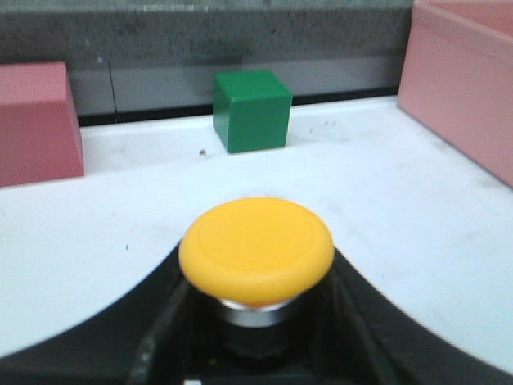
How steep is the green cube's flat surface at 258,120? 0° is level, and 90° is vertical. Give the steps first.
Normal (right, down, forward): [0.32, 0.61, -0.73]
Up: [0.08, -0.78, -0.62]
Result: 90°
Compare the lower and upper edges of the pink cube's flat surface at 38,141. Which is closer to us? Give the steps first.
Normal (right, down, forward): [0.34, 0.63, -0.70]
Result: The upper edge
